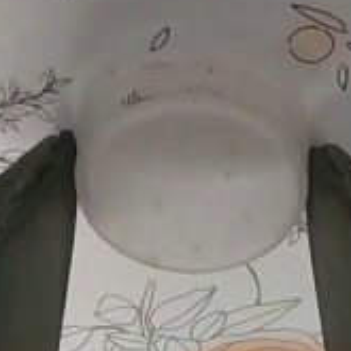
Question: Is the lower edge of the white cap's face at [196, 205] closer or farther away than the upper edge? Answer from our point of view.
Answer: farther away

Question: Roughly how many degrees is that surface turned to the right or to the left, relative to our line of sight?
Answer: 4 deg to the right

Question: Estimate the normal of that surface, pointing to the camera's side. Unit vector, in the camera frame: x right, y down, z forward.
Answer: (0.02, 0.69, -0.72)

